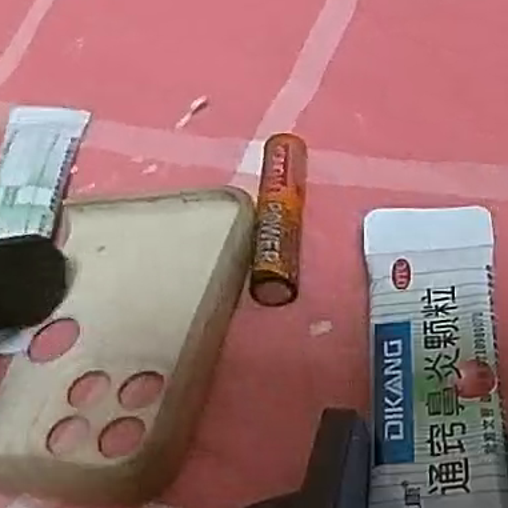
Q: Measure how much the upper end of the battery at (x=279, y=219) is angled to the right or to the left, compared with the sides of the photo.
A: 3° right
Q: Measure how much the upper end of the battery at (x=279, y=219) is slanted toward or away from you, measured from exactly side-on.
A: 46° away
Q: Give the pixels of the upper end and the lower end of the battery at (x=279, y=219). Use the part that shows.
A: (x=284, y=133) and (x=275, y=306)
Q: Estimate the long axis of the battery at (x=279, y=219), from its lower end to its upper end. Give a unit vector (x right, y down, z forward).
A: (0.05, -0.73, 0.69)
